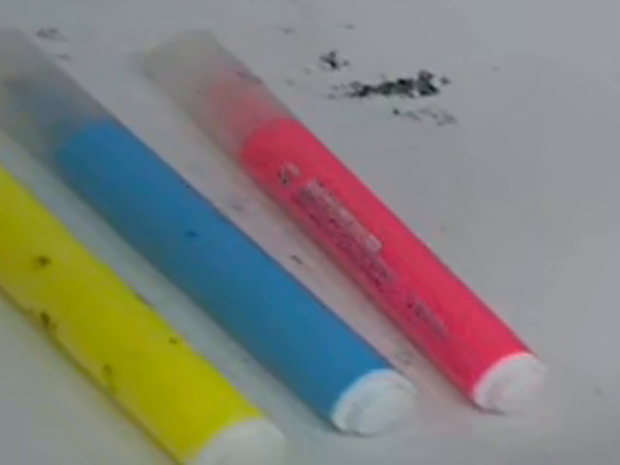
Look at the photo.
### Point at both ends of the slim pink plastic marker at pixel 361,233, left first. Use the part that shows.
170,42 and 529,401

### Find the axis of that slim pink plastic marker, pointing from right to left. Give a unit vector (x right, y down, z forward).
[-0.42, -0.56, 0.71]

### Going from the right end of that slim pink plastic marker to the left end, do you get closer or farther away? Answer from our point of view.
farther away

